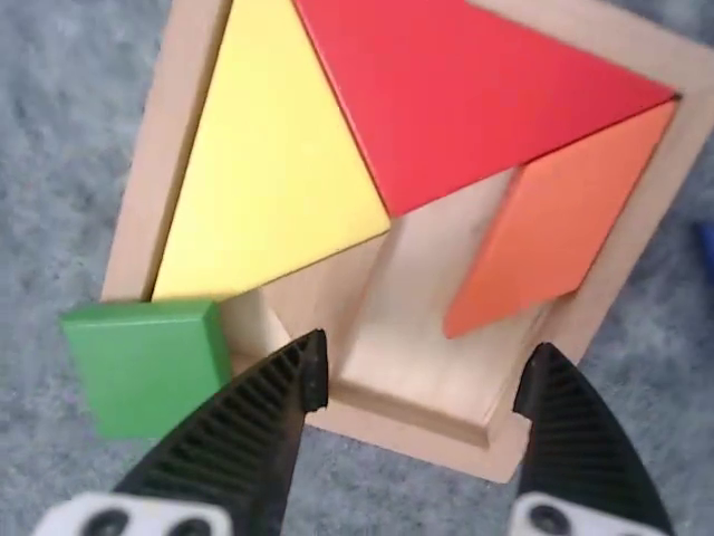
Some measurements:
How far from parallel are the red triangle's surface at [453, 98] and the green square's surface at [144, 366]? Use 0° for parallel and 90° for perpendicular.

3°

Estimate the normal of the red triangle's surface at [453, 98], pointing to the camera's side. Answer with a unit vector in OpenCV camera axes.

[-0.01, 0.30, -0.95]

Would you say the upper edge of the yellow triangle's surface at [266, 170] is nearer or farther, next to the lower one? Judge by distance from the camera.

Nearer

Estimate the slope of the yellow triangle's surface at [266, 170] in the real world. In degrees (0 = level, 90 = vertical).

2°

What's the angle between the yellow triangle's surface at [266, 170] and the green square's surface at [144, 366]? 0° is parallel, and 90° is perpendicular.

3°

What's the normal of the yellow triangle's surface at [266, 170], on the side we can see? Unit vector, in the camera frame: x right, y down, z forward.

[-0.05, 0.32, -0.95]

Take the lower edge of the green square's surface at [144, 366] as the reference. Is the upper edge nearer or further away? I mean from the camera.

Nearer

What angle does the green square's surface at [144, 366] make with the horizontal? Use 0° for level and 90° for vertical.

3°

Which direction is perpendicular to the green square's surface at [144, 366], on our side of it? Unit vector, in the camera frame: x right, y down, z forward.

[-0.03, 0.36, -0.93]

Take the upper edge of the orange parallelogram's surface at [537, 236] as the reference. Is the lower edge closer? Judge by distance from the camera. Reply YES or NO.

NO

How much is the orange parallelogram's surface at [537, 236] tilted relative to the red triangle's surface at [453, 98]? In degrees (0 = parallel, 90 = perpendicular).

4°

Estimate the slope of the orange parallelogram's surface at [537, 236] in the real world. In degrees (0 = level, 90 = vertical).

4°

